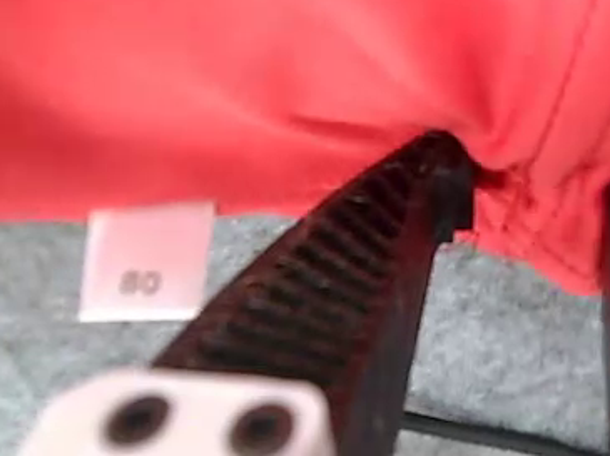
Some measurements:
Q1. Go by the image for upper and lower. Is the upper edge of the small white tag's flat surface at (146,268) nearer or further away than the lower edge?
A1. Nearer

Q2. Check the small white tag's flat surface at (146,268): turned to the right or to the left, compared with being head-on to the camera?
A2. Left

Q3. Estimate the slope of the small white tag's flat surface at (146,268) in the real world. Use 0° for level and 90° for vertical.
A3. 36°

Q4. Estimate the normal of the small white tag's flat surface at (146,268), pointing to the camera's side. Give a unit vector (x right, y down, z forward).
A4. [-0.14, 0.13, -0.98]

